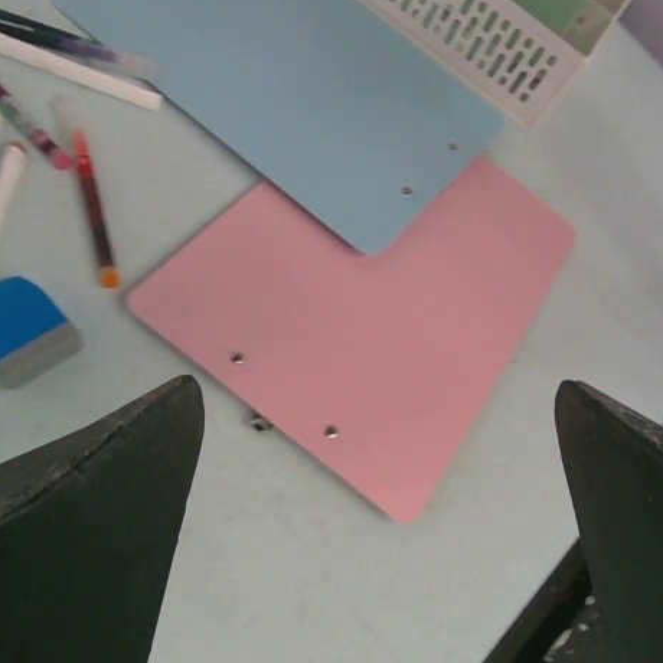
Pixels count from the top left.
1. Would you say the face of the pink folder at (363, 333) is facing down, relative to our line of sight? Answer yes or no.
no
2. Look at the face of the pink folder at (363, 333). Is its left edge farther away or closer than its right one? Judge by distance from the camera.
closer
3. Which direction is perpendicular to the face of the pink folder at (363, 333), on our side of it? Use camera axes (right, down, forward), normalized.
(0.28, -0.42, -0.86)
